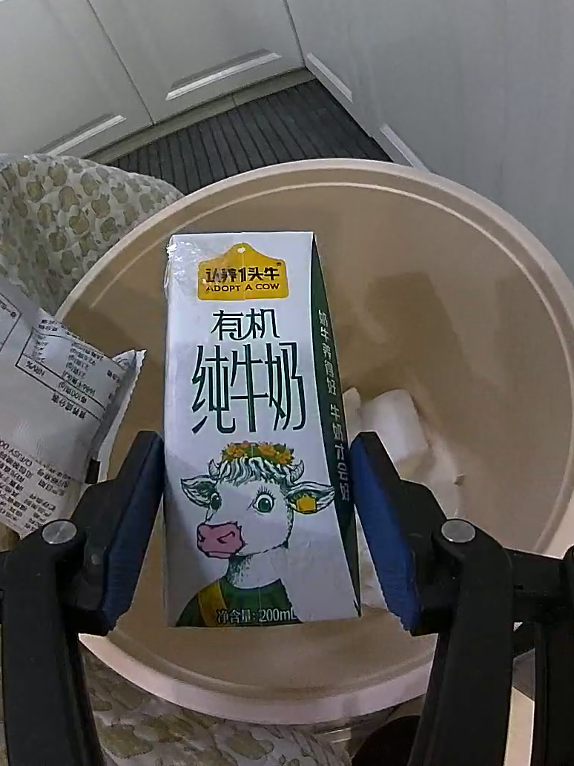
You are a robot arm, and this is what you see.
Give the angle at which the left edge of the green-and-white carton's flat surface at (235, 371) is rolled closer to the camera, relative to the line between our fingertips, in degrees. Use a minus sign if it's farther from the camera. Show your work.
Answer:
Normal (right, down, forward): (0.08, -0.40, -0.91)
Line between the fingertips: (1.00, 0.00, 0.09)
Result: 0
